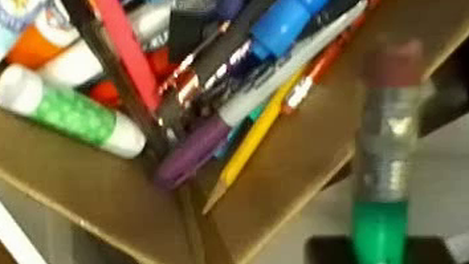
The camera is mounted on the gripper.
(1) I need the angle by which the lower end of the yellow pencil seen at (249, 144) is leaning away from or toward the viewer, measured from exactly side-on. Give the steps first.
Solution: Ends: lower (204, 213); upper (295, 73)
Axis, upper to lower (right, down, forward): x=-0.54, y=0.84, z=0.10
Result: 6 deg away
